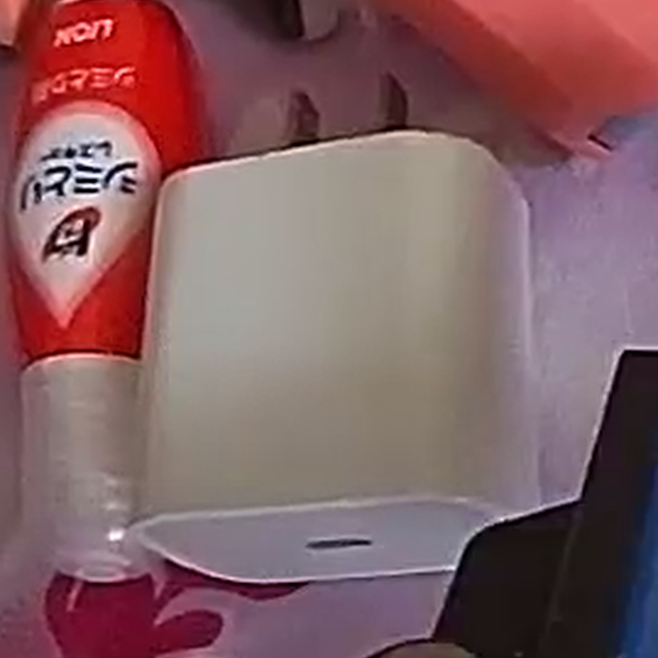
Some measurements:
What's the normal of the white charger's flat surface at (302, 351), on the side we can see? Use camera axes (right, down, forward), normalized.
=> x=-0.40, y=-0.36, z=-0.84
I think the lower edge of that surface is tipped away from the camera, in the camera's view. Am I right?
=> no
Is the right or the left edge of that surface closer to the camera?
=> the right edge
